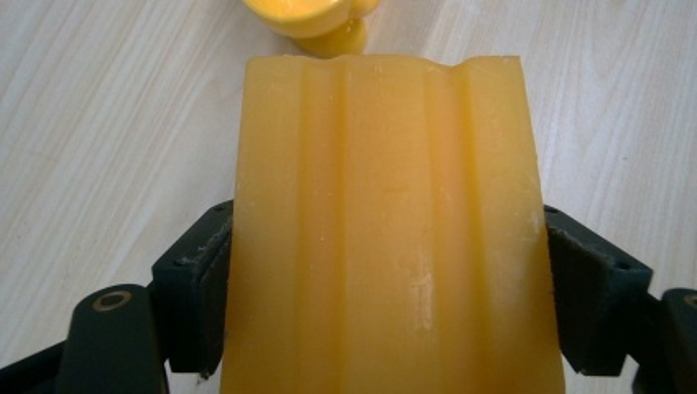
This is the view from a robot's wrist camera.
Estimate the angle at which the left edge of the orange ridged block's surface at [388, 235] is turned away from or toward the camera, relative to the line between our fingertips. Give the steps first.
Normal (right, down, forward): (-0.02, -0.20, -0.98)
Line between the fingertips: (1.00, 0.00, 0.00)
Result: 1° away from the camera.

